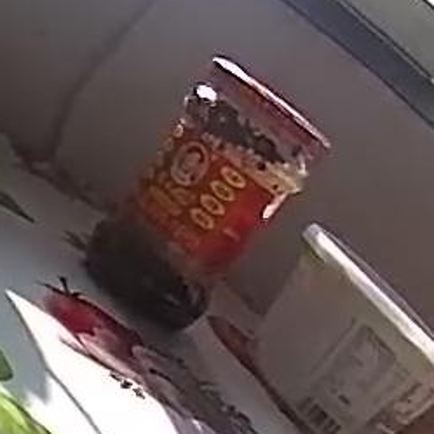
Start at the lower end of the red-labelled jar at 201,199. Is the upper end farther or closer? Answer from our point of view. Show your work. Ends: upper 277,95; lower 122,304
Axis, lower to upper (right, down, forward): [0.61, -0.78, -0.14]
Result: Closer
